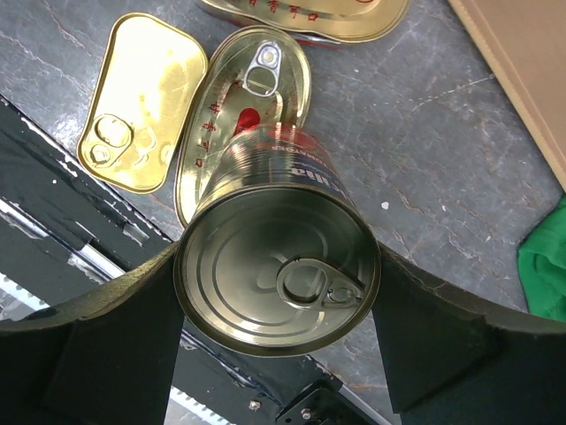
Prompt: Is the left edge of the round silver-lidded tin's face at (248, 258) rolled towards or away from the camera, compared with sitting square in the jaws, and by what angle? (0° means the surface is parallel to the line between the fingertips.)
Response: towards by 3°

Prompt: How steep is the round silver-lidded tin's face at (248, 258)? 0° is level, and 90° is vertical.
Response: 4°

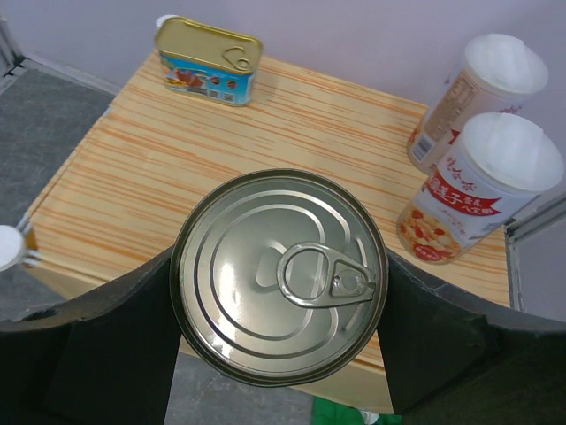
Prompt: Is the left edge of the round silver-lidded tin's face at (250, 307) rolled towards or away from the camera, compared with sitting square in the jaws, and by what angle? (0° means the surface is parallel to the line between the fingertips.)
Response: away by 1°

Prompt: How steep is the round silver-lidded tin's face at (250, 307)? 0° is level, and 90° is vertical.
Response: 16°

